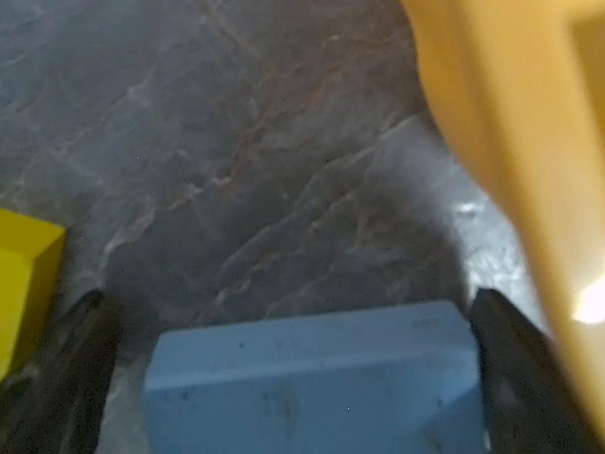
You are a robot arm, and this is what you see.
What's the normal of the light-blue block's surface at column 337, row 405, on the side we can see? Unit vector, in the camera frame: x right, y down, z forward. [0.03, 0.39, -0.92]
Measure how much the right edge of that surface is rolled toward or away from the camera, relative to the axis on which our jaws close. 0 degrees
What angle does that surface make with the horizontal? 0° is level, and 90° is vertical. 2 degrees
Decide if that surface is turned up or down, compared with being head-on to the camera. Down
